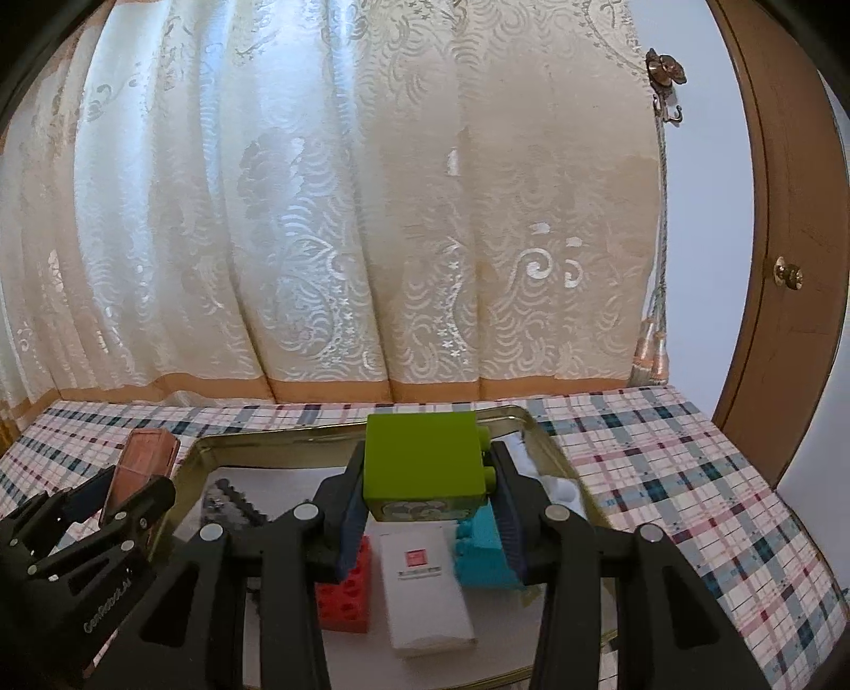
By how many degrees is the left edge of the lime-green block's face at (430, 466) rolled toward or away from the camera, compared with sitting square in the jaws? toward the camera by 1°
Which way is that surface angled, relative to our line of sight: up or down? up
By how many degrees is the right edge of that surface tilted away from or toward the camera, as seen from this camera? away from the camera by 1°
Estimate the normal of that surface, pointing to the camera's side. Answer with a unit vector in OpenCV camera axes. (0.01, -0.68, -0.74)
